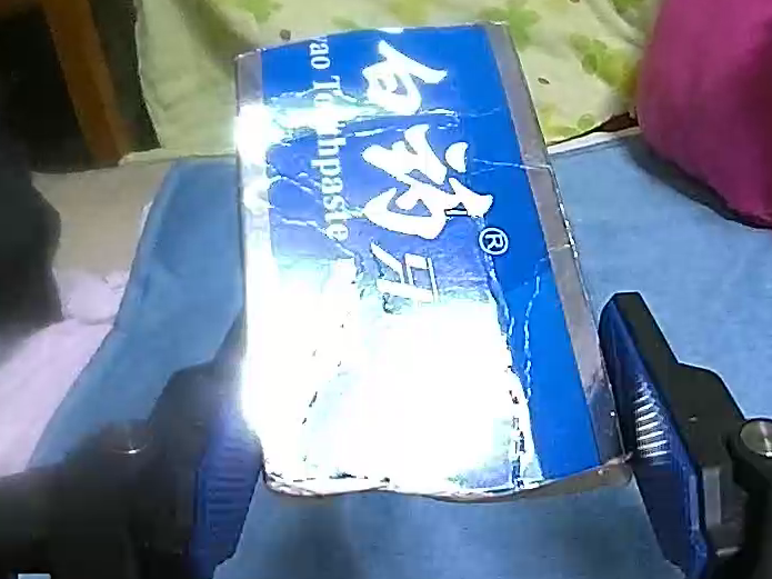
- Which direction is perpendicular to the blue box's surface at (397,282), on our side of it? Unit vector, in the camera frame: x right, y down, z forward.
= x=0.06, y=-0.34, z=-0.94
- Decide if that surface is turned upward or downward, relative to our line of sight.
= up
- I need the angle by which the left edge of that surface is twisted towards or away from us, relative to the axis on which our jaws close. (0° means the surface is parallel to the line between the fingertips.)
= 7° towards
